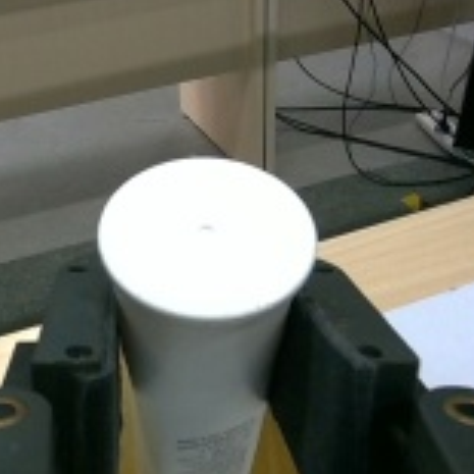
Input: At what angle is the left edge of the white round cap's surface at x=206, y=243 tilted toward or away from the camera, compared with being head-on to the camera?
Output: 4 degrees toward the camera
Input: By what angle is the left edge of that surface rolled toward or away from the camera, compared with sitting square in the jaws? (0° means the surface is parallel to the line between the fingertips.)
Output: 1 degree away from the camera
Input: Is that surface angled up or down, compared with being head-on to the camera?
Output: Up
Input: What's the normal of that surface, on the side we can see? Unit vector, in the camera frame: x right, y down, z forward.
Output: x=0.09, y=-0.62, z=-0.78
